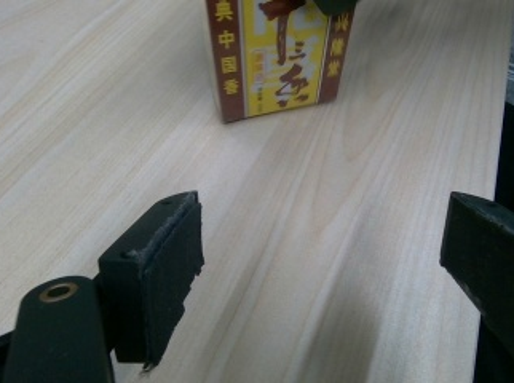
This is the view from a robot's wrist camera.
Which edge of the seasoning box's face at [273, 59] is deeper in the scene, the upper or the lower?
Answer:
lower
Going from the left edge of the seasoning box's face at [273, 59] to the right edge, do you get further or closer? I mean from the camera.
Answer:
further
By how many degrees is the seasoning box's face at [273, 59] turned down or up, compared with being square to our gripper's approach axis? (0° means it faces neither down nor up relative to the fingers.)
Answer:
down by 40°
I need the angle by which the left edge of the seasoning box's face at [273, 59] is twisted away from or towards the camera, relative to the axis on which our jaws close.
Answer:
towards by 20°
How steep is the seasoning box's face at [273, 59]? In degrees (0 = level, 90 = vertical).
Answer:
86°
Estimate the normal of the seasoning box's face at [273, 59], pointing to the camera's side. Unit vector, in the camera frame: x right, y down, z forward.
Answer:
(0.29, 0.80, -0.53)
